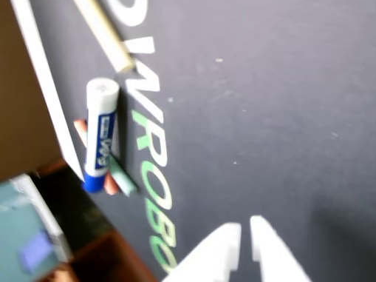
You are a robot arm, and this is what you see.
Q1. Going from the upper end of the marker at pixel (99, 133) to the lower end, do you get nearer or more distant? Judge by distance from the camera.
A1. more distant

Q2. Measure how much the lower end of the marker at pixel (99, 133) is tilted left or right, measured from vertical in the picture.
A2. left by 4°

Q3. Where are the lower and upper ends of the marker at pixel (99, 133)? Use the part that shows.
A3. (95, 191) and (103, 77)

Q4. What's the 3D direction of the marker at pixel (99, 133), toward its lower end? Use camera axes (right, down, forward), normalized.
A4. [-0.23, 0.65, 0.72]

